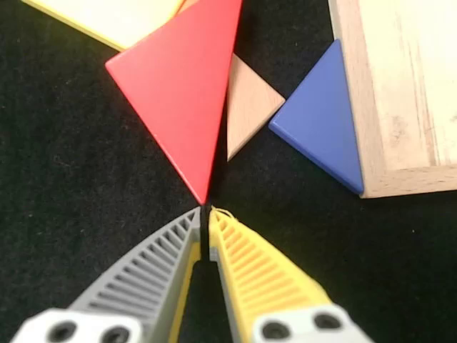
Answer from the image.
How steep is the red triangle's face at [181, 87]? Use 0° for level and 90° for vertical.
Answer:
3°
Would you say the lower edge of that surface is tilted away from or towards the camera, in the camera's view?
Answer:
towards
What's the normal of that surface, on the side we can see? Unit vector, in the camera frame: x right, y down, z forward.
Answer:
x=0.05, y=-0.08, z=-1.00
